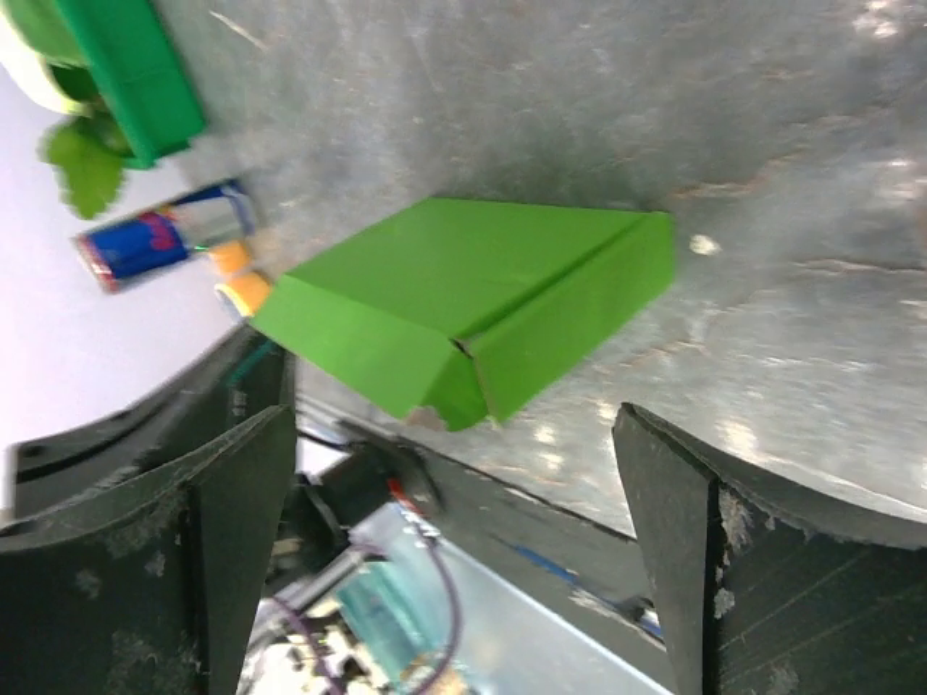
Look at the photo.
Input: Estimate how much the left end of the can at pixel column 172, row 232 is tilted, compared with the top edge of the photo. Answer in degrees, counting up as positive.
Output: -21
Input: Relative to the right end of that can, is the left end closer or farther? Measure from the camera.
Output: Closer.
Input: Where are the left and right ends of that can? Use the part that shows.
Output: column 87, row 266 and column 250, row 202
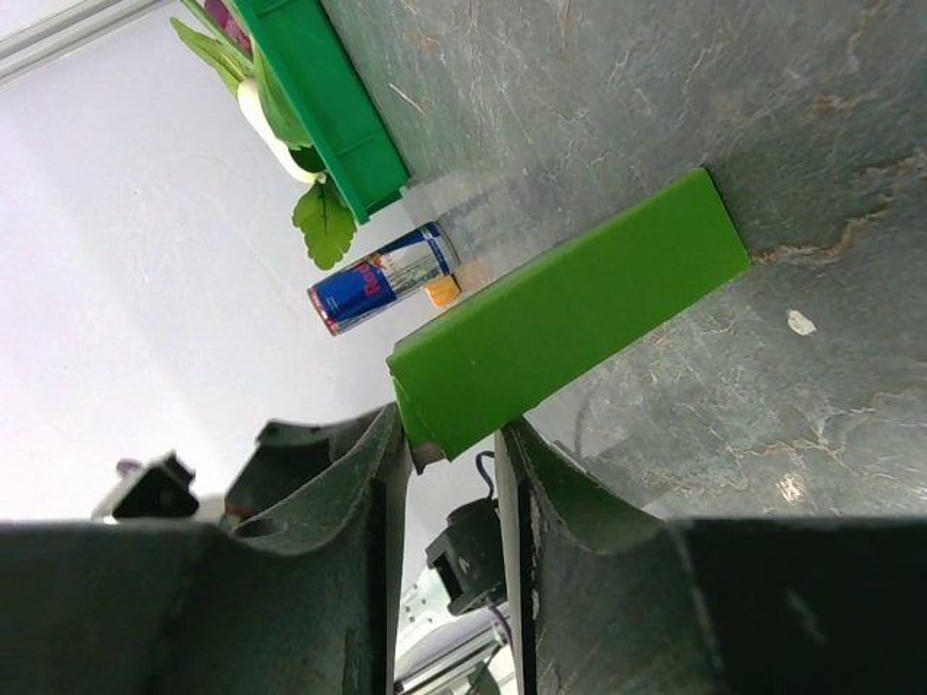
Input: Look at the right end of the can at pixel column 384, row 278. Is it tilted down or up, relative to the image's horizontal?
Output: Up.
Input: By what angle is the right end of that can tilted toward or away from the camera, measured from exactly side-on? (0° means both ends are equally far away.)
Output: Away by 2°.
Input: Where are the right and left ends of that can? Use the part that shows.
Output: column 449, row 243 and column 318, row 313
